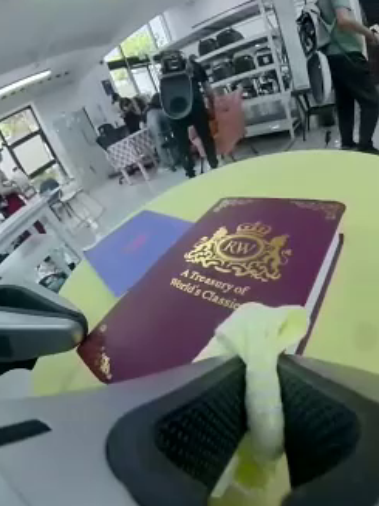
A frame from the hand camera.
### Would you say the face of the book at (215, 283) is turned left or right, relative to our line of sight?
left

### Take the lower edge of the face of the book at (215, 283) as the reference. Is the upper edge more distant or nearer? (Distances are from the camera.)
more distant

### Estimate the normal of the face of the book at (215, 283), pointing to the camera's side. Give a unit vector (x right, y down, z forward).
(-0.43, -0.72, -0.54)

